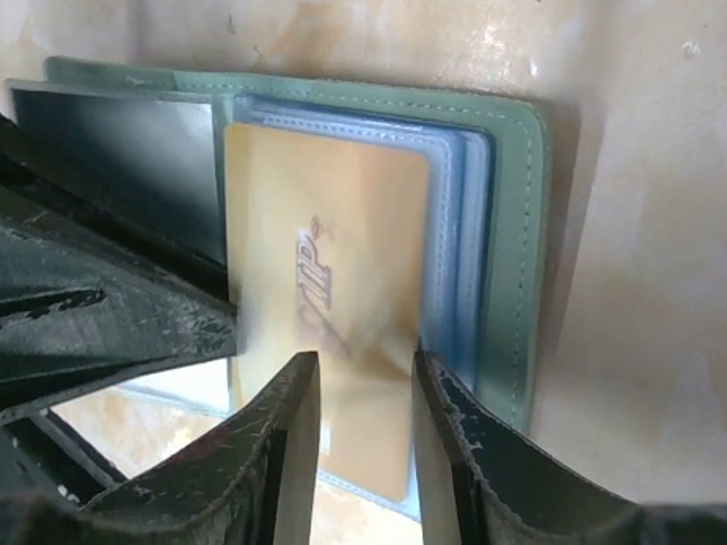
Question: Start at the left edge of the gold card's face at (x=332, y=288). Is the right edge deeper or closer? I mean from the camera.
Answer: Closer.

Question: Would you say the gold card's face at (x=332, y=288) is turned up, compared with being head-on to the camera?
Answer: No.

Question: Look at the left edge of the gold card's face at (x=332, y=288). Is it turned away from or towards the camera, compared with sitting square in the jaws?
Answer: Away.

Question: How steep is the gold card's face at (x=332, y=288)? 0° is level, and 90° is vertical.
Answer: 6°.

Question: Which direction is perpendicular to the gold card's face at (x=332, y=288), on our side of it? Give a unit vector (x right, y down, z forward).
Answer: (-0.56, 0.26, -0.79)

